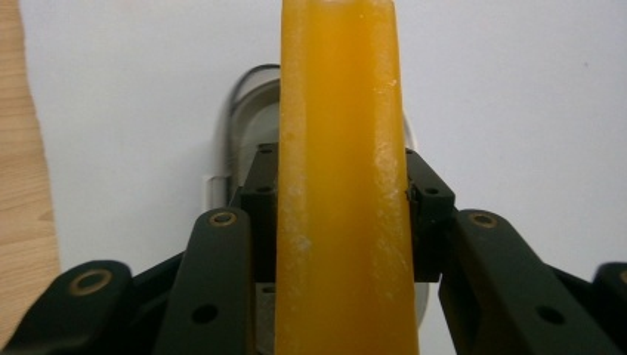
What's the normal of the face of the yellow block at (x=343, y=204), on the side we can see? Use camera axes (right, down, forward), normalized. [0.00, -0.21, -0.98]
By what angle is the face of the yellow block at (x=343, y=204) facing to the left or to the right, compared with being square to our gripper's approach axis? 0 degrees
